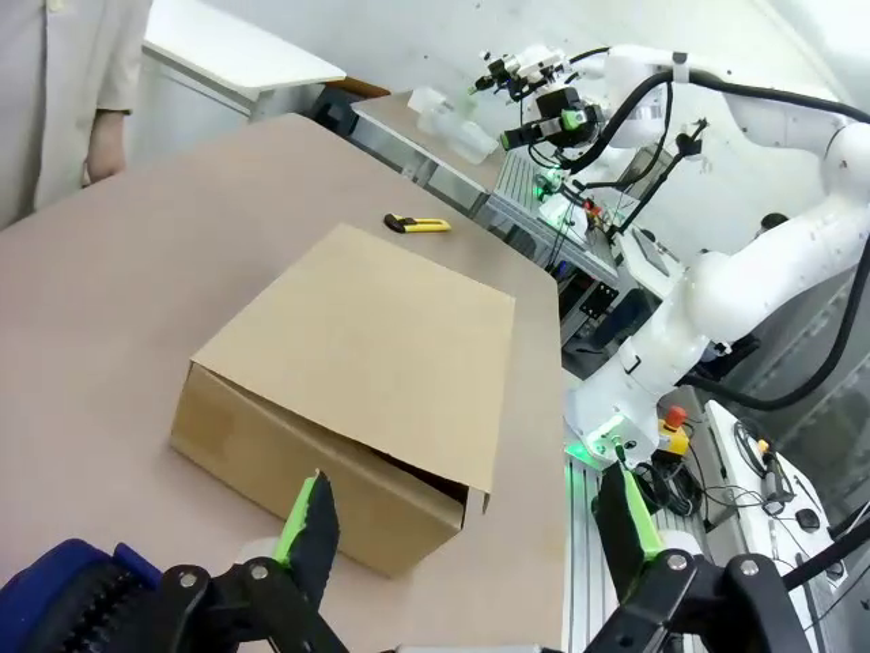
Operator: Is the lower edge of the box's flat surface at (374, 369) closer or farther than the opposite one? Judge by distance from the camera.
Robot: Closer.
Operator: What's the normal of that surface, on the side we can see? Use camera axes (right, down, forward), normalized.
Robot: (0.37, -0.78, -0.51)
